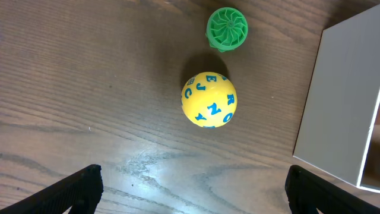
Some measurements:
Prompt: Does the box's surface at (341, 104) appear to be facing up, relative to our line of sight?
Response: Yes.

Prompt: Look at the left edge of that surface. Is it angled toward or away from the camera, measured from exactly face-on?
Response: Away.

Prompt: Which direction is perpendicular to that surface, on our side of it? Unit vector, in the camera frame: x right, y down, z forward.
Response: (-0.97, -0.23, -0.04)

